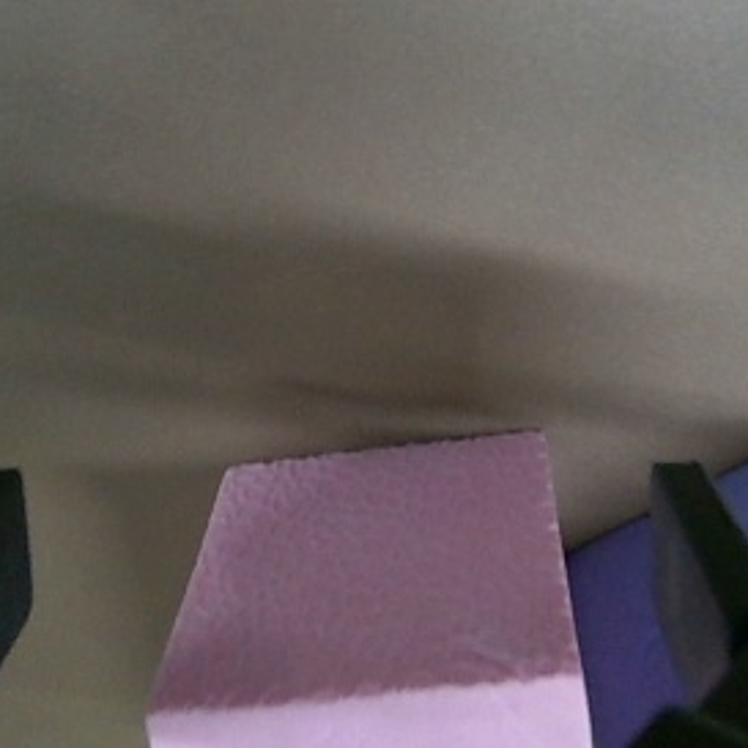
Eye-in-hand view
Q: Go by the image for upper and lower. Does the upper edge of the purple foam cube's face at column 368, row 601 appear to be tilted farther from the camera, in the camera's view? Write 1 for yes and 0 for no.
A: 1
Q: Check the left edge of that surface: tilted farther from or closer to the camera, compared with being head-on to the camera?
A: farther
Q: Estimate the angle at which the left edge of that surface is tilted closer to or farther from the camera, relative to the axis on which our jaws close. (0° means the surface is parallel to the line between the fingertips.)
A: 7° farther
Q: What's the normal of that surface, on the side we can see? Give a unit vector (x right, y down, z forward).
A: [-0.15, -0.85, -0.50]
